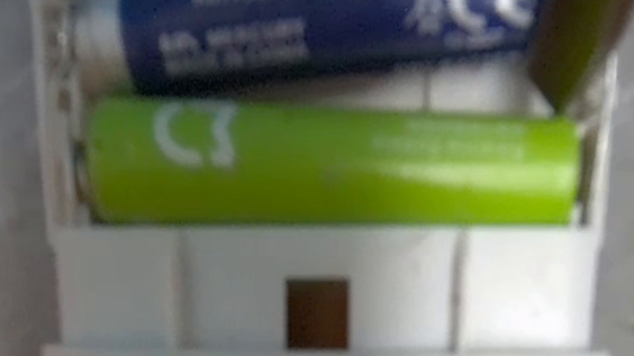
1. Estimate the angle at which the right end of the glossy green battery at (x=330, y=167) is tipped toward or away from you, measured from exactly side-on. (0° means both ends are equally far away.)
Toward by 3 degrees.
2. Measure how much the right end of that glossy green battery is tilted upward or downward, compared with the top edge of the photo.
Down by 2 degrees.
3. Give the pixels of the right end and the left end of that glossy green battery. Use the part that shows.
(x=582, y=174) and (x=77, y=160)
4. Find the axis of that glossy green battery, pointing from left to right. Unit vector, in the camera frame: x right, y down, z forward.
[1.00, 0.02, -0.06]
